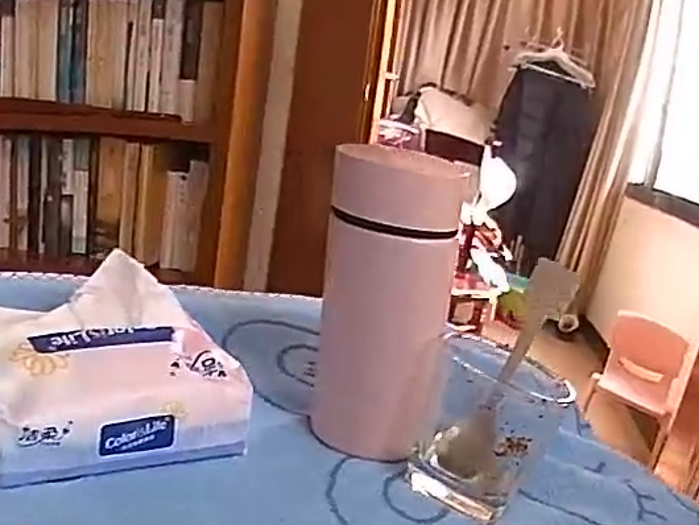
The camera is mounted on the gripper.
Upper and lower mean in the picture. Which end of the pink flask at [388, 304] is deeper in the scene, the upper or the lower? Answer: the lower end
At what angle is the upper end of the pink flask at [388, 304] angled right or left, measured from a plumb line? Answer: left by 8°
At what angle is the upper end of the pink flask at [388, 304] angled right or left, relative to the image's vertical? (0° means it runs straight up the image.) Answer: right by 5°
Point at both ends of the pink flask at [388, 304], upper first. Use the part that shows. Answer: [397, 149] and [373, 459]
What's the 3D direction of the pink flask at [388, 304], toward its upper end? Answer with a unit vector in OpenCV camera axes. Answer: x=0.07, y=-0.96, z=-0.26
